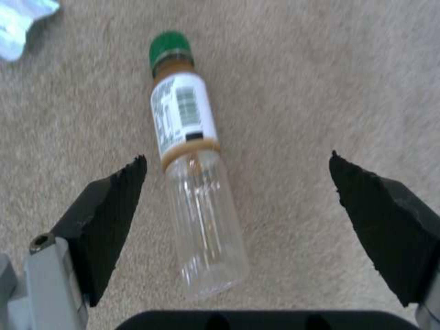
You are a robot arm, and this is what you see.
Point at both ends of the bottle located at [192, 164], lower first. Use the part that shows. [225, 289] and [159, 33]
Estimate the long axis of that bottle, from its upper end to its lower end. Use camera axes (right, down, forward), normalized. x=0.34, y=0.92, z=-0.18
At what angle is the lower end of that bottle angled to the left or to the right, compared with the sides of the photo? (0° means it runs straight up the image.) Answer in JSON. {"direction": "right", "degrees": 14}
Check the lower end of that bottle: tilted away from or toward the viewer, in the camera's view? Toward.
